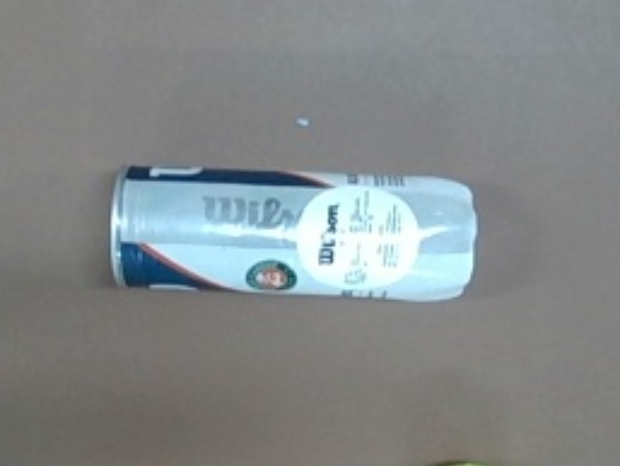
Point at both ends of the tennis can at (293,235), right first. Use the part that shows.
(475,244) and (111,226)
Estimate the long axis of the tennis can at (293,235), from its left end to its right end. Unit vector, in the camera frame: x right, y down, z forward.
(1.00, 0.05, 0.05)
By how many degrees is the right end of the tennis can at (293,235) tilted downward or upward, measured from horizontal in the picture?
Down by 3°
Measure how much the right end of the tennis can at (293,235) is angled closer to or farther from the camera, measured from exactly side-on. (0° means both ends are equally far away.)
Farther by 2°
